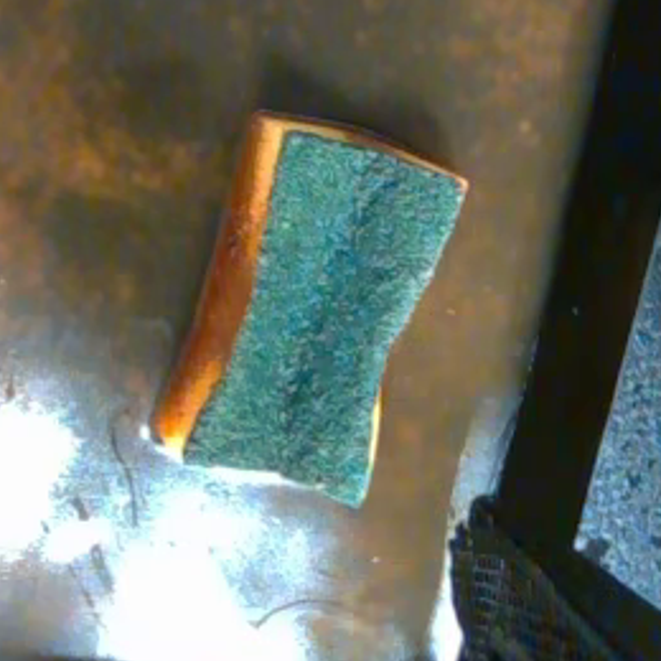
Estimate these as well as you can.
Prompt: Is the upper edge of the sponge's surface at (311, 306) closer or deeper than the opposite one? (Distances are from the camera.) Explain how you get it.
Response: Normal (right, down, forward): (0.23, 0.29, -0.93)
Result: Closer

